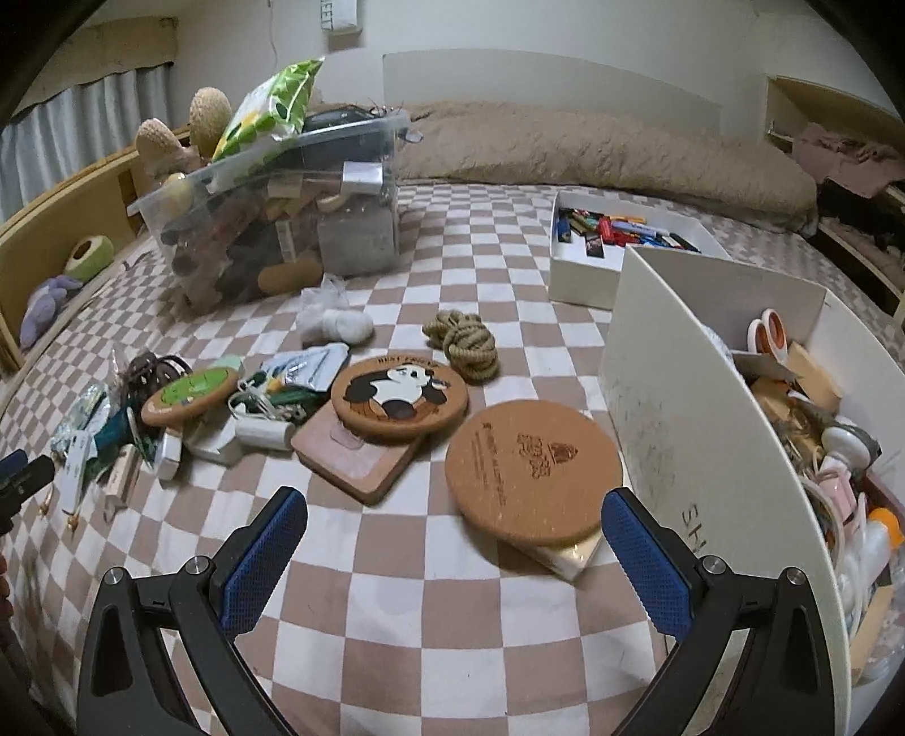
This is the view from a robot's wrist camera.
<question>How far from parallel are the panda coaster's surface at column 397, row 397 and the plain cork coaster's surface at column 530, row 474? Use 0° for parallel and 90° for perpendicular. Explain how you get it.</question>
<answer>Normal (right, down, forward): (0.10, -0.87, -0.49)
Other normal: (-0.05, -0.79, -0.62)
Result: 12°.</answer>
